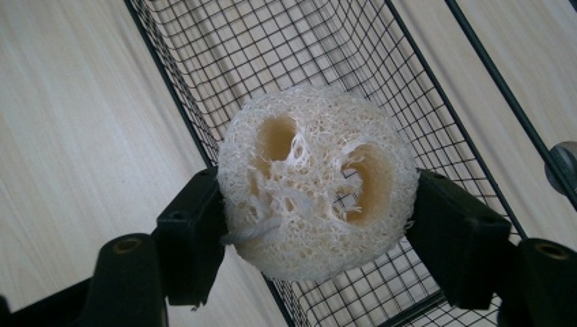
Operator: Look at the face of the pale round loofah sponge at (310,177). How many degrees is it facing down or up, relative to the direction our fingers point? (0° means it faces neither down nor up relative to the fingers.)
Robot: Up by 24 degrees.
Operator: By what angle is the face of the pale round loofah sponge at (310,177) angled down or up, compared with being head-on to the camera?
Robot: Up by 3 degrees.
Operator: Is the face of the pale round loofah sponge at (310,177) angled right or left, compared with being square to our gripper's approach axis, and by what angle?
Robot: 0 degrees.
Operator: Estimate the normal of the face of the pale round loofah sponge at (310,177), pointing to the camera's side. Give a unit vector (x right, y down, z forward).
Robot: [0.00, -0.10, -1.00]
